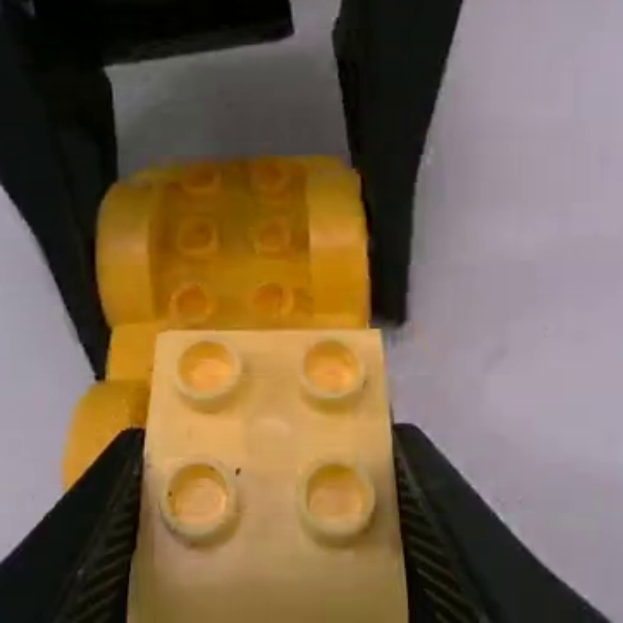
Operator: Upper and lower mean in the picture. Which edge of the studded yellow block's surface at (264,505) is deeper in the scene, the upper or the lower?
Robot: The upper edge.
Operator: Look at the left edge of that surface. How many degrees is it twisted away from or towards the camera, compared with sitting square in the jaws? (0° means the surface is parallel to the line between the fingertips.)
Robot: Away from the camera by 1 degree.
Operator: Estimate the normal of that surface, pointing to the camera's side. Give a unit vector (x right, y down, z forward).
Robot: [0.03, -0.45, -0.89]
